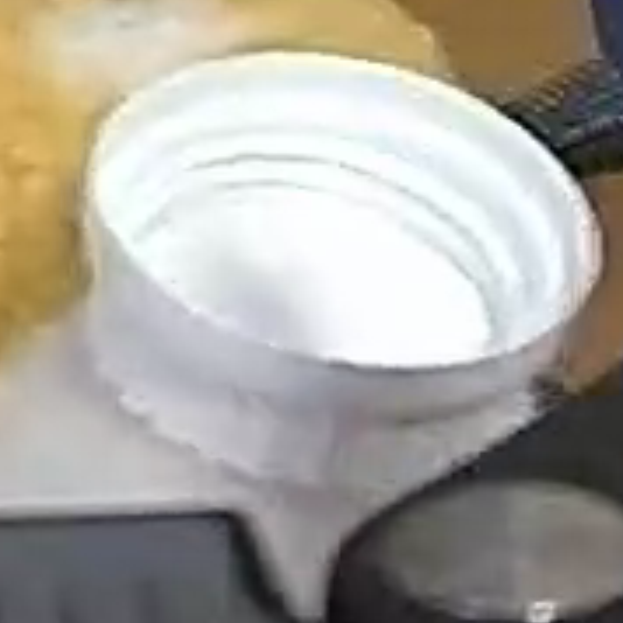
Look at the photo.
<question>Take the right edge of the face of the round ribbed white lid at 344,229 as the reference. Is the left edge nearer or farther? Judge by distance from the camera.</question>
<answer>Nearer.</answer>
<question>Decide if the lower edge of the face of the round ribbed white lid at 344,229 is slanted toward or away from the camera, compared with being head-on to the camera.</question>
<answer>Toward the camera.</answer>
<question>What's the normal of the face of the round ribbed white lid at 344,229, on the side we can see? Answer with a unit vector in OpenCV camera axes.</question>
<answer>x=0.25, y=-0.70, z=-0.67</answer>
